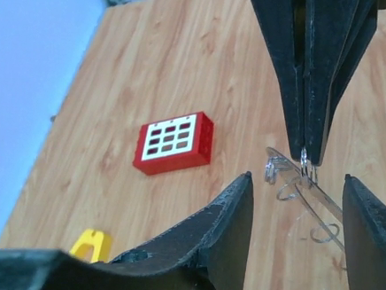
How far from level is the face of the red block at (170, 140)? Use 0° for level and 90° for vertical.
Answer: 1 degree.
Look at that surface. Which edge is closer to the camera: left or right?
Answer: Right.
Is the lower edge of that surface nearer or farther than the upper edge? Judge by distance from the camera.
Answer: Nearer.
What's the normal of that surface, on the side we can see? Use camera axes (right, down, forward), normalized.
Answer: [-0.52, -0.47, -0.71]
